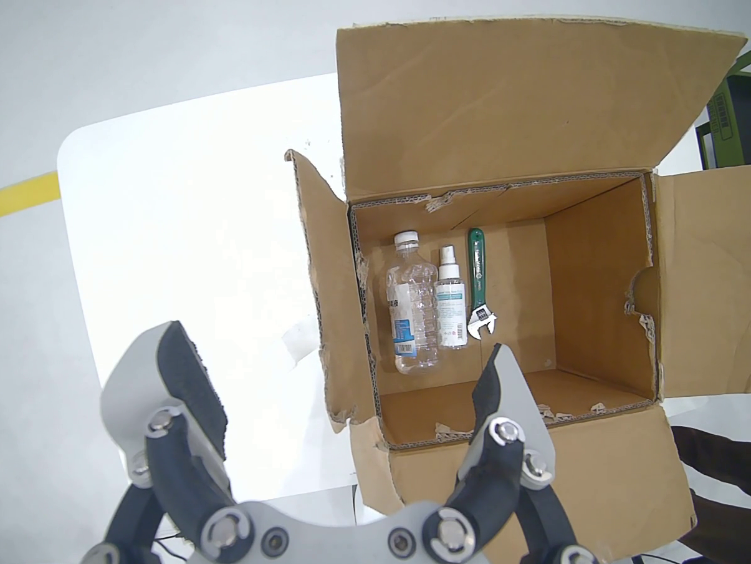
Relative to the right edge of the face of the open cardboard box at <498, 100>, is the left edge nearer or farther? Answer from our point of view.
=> nearer
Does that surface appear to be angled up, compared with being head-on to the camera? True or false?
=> false
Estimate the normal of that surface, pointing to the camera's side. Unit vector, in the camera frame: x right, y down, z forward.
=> x=0.16, y=0.88, z=-0.45
